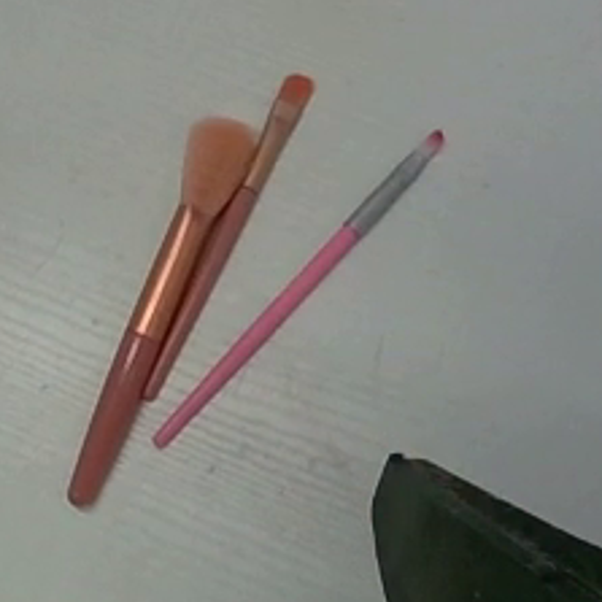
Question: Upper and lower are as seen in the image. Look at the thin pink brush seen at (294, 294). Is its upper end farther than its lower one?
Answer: yes

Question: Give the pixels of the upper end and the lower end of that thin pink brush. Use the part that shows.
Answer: (441, 133) and (156, 445)

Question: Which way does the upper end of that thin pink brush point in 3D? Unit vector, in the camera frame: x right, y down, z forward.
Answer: (0.65, -0.73, 0.19)

